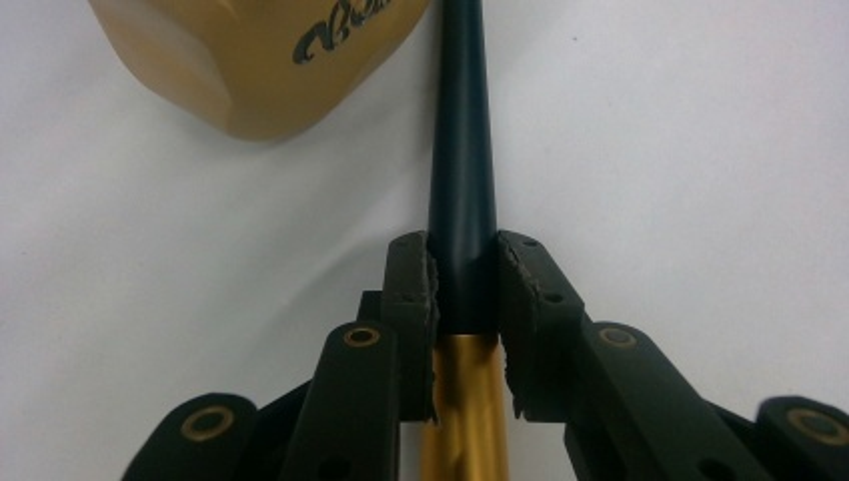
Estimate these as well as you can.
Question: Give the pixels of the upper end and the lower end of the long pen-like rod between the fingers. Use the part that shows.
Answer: (461, 0) and (464, 333)

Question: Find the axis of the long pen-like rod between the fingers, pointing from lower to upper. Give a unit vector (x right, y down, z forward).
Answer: [0.01, -0.97, 0.23]

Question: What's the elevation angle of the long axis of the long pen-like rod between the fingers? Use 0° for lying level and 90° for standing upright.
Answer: 8°

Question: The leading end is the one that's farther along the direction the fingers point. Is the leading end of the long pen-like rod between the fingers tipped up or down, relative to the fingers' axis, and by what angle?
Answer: up by 59°

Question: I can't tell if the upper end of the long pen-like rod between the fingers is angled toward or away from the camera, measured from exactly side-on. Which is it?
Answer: away

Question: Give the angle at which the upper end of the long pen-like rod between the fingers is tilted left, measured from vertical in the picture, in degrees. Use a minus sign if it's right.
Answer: 1

